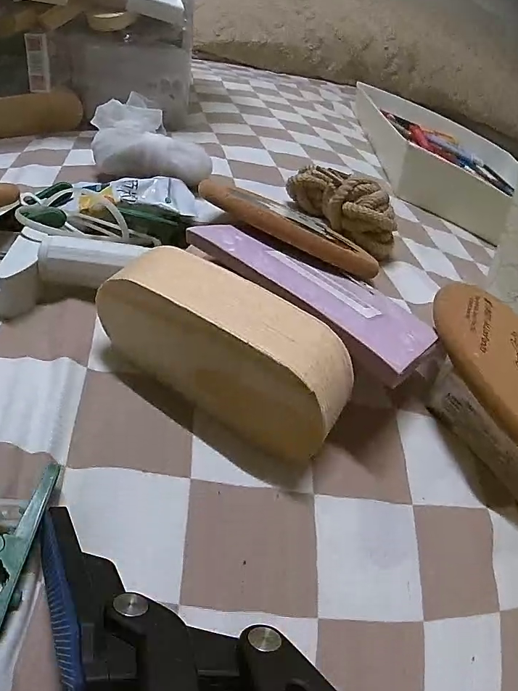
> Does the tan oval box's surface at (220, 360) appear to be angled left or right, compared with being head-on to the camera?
left
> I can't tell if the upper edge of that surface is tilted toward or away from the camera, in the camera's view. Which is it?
toward
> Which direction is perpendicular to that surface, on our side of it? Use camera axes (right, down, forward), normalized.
(-0.44, 0.47, -0.77)
